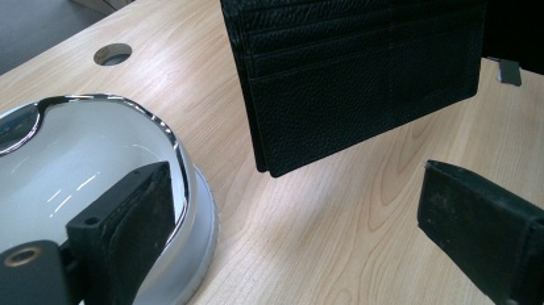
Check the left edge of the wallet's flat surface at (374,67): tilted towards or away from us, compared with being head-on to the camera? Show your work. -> Normal (right, down, forward): (0.34, 0.30, -0.89)
Result: towards
